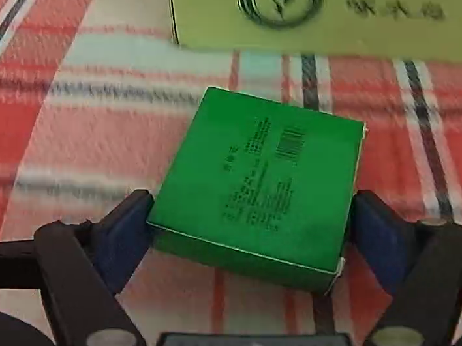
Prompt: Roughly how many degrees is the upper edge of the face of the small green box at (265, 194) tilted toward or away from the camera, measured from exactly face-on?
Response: 28 degrees away from the camera

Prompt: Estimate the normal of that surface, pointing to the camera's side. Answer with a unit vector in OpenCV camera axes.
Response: [-0.04, -0.51, -0.86]

